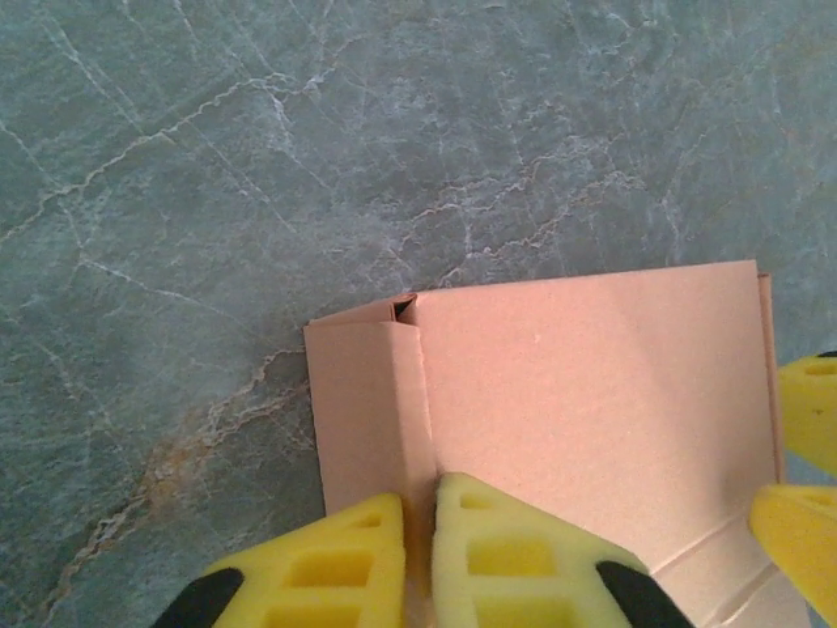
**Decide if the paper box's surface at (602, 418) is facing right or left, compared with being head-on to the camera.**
Right

